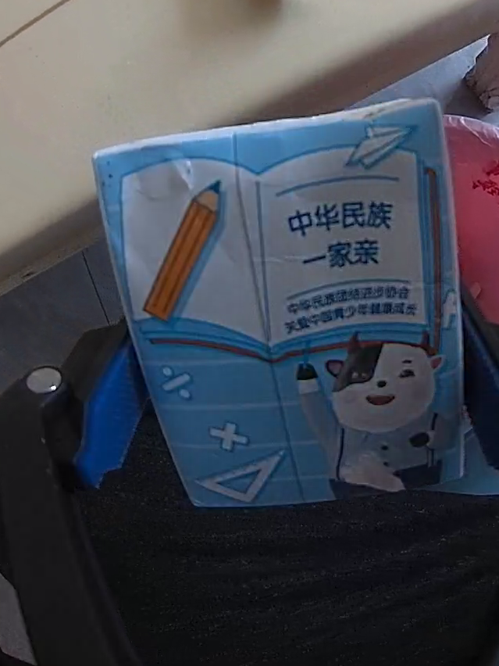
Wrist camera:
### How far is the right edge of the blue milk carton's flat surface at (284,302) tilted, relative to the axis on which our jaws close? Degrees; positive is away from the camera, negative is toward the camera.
-1

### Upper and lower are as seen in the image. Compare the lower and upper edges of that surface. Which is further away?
Lower

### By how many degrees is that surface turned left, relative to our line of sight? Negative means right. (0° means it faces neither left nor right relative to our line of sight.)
3

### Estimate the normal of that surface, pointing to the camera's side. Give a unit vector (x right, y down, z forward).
x=-0.12, y=0.42, z=-0.90

